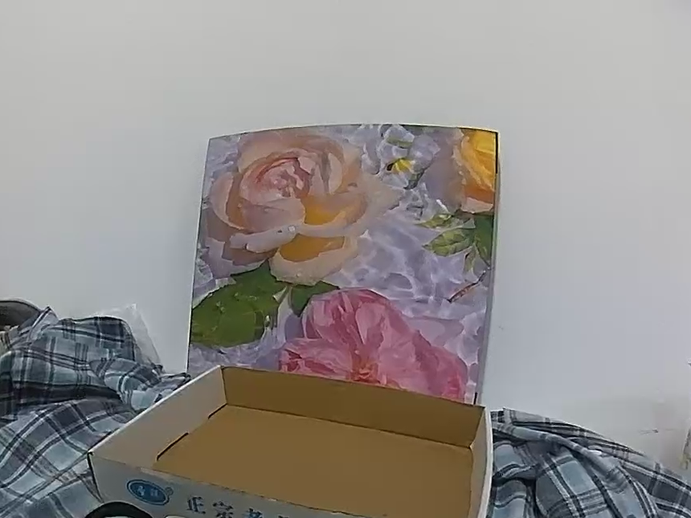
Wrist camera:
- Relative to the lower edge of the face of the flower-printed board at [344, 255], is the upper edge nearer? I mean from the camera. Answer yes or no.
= no
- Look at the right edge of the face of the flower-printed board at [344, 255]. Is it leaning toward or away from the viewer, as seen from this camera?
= toward the viewer
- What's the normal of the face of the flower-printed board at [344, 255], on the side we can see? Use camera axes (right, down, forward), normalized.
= x=-0.30, y=-0.20, z=-0.93
